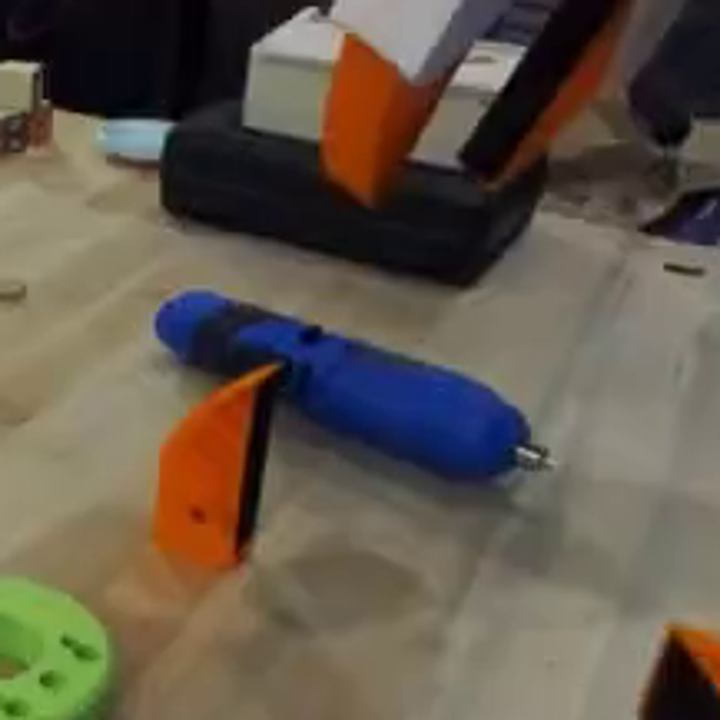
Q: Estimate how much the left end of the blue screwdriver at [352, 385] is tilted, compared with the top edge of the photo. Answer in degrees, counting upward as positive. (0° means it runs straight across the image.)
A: 23
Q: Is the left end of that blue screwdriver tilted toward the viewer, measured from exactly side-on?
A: no
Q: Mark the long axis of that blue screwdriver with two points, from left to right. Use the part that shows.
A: [162, 305] and [551, 468]
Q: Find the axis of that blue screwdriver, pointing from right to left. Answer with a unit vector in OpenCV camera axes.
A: [-0.82, -0.35, 0.45]
